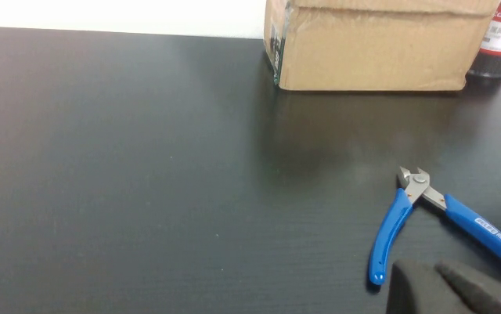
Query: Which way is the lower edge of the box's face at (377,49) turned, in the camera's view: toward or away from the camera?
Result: Away.
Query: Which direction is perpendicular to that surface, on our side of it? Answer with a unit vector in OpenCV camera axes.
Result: x=0.06, y=0.66, z=-0.75
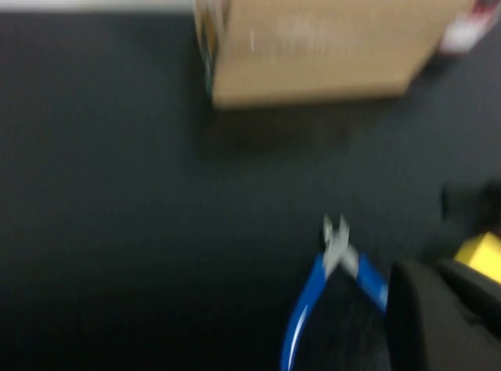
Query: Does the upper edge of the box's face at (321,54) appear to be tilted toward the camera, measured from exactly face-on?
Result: Yes.
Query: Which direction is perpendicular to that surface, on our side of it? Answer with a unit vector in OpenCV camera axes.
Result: x=0.14, y=0.93, z=-0.34
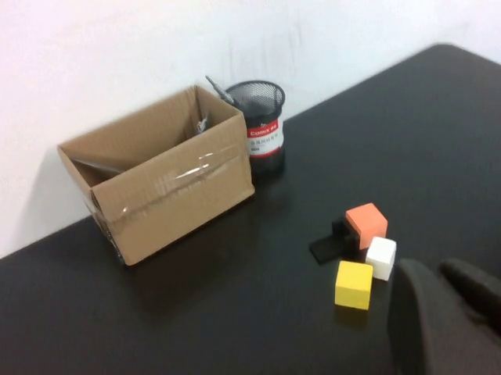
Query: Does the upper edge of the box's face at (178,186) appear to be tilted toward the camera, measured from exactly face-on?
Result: Yes.
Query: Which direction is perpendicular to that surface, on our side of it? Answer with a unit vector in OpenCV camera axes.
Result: x=0.55, y=0.47, z=-0.69
